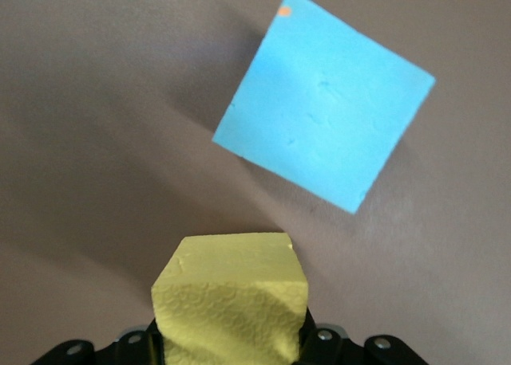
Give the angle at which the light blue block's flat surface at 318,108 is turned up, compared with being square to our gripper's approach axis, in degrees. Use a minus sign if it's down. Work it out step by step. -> Normal (right, down, forward): (-0.01, 0.18, -0.98)
Fingers: (0.00, -0.08, 1.00)
Result: -6
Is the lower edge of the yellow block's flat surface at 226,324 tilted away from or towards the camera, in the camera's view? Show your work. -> Normal (right, down, forward): (0.02, 0.14, -0.99)
Result: away
